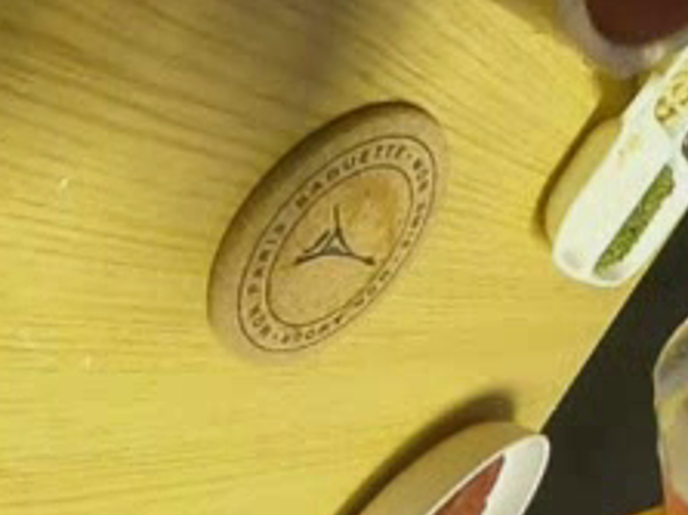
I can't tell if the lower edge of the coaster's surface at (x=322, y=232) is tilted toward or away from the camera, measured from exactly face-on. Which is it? Away.
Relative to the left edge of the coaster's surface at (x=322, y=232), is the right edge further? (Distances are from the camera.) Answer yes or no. Yes.
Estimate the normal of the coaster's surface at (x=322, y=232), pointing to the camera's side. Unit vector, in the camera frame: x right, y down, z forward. [0.69, 0.49, -0.54]
